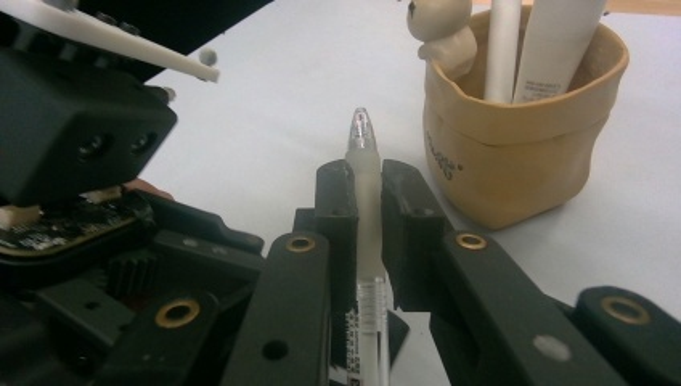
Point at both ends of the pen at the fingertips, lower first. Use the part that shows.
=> column 375, row 385 and column 361, row 108
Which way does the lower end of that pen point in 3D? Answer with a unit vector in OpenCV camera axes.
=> [0.02, 0.92, -0.40]
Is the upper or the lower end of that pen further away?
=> upper
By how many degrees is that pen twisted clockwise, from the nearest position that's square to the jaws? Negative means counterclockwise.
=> -1
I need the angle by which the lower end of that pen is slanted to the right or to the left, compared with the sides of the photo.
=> 3 degrees right
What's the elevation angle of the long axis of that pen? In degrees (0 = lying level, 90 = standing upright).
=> 18 degrees
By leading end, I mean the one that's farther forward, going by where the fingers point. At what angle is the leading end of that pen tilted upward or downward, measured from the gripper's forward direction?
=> 49 degrees up
